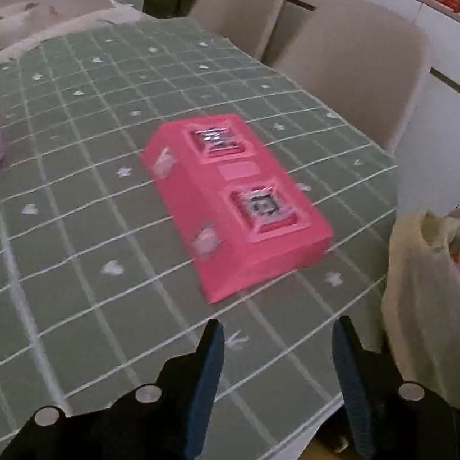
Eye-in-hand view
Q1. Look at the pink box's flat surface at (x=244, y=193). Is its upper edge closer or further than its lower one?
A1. further

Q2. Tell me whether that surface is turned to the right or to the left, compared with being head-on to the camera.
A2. to the right

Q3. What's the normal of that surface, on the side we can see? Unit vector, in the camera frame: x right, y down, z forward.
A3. x=0.16, y=-0.64, z=-0.75

